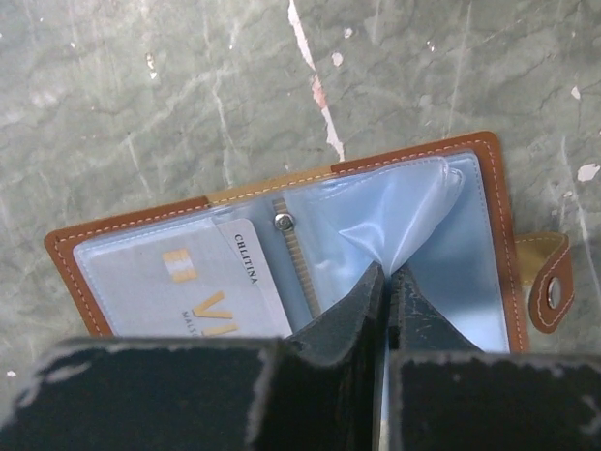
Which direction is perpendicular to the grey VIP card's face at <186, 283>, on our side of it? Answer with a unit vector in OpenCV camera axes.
(-0.25, 0.29, -0.92)
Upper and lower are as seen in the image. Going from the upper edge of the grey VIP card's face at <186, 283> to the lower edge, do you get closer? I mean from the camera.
no
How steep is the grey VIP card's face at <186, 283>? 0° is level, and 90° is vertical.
5°
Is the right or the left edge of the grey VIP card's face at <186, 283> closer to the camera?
right
